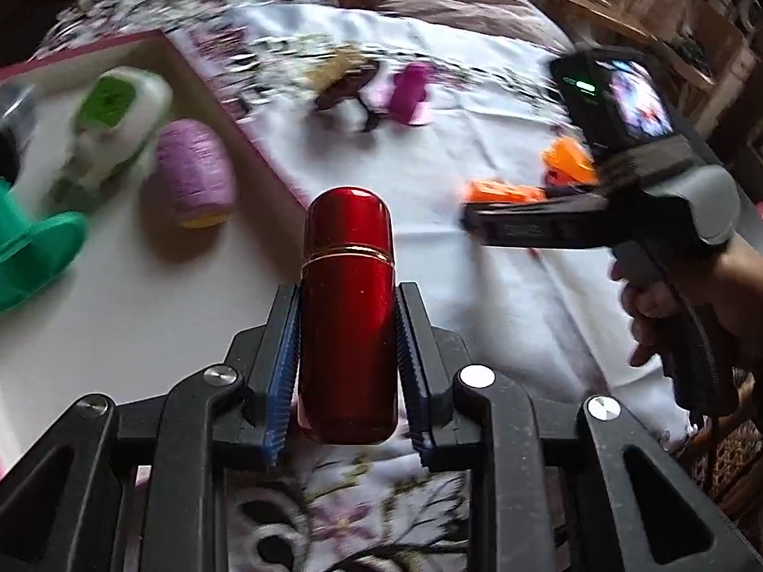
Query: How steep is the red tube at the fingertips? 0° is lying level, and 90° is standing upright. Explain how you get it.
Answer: Ends: upper (344, 187); lower (350, 444)
Axis, lower to upper (right, down, forward): [-0.06, -0.92, 0.38]
Up: [0.31, -0.51, -0.80]
Result: 8 degrees
